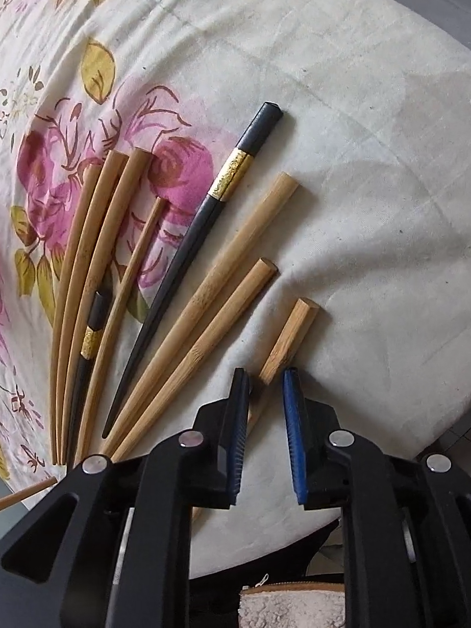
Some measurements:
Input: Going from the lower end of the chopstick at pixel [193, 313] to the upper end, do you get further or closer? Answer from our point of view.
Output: closer
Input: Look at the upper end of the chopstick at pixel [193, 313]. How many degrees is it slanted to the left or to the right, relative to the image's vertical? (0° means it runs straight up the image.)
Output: 34 degrees right
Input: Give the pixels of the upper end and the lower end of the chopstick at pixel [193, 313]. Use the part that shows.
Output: [290, 176] and [106, 454]
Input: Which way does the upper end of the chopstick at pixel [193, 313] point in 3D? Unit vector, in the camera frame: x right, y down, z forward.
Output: x=0.55, y=-0.72, z=-0.43
